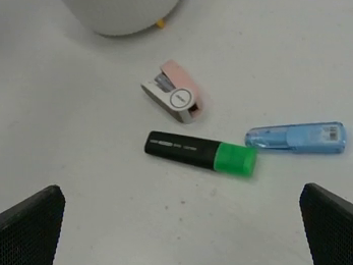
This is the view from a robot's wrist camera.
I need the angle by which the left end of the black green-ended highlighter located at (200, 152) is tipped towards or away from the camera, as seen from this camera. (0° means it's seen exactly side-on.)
away from the camera by 22 degrees
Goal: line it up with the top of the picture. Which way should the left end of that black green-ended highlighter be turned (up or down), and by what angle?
turn it down by 13 degrees
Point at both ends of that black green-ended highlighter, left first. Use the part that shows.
(146, 139) and (254, 165)
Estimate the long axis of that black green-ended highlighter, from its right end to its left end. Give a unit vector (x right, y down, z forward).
[-0.88, -0.19, 0.43]
